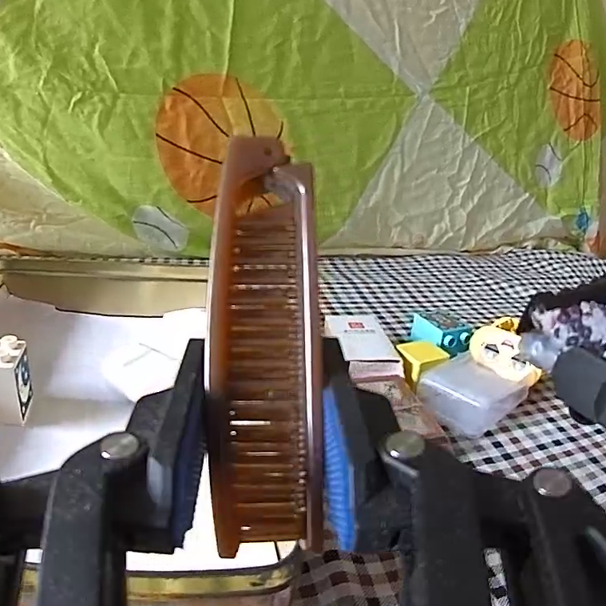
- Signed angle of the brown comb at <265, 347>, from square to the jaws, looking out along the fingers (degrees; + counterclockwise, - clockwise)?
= 1
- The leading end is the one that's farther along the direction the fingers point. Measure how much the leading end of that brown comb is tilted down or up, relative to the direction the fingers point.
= 57° up
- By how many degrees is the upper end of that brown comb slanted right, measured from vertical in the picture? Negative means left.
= -1
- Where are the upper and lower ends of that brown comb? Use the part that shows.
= <262, 135> and <267, 557>
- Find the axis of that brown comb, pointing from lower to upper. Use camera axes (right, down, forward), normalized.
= x=-0.03, y=-0.99, z=0.16
